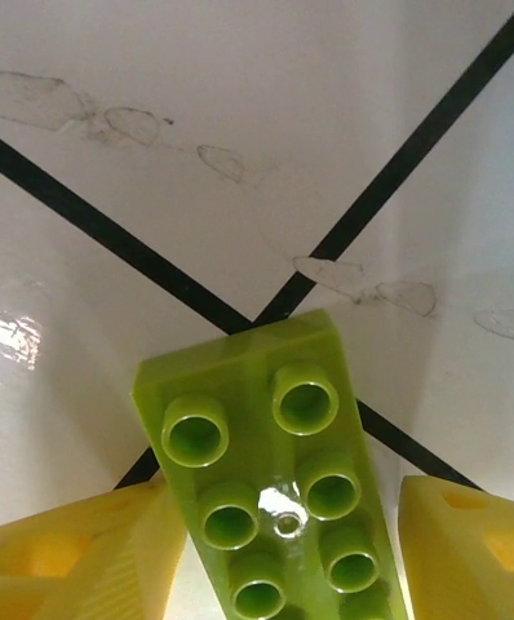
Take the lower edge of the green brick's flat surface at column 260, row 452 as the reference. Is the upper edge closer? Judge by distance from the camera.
Yes
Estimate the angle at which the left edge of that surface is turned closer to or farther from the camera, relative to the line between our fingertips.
Closer by 5°
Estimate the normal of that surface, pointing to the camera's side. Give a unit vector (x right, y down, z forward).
x=0.04, y=0.32, z=-0.95
